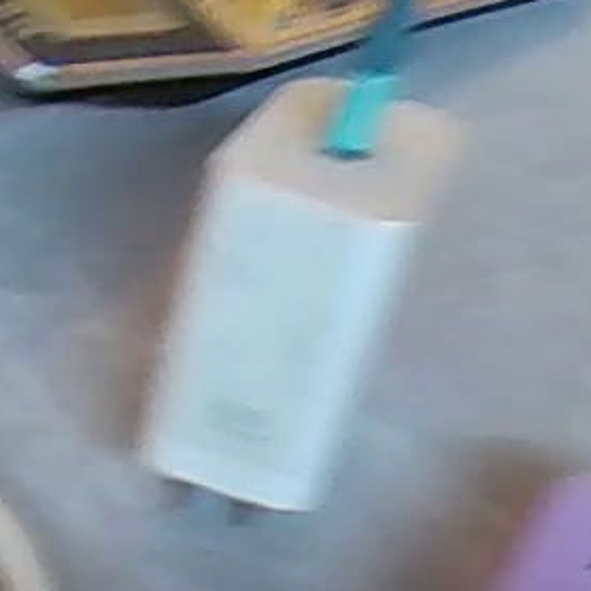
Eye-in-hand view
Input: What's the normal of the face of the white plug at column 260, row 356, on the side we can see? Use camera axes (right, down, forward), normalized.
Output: [-0.26, 0.45, -0.85]
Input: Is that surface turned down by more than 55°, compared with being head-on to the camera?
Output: No
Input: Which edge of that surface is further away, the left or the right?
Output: Left
